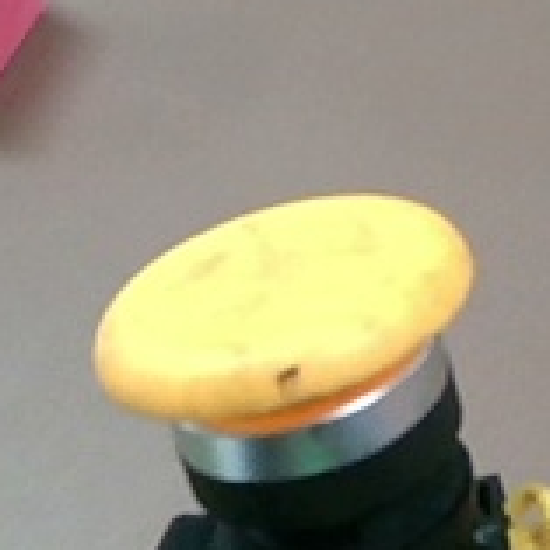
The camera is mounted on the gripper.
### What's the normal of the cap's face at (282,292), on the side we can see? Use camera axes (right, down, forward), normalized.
(-0.23, -0.84, -0.49)

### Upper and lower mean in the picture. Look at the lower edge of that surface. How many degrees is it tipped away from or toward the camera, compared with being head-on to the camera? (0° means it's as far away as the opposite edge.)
toward by 59 degrees

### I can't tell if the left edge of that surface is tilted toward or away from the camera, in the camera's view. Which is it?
away

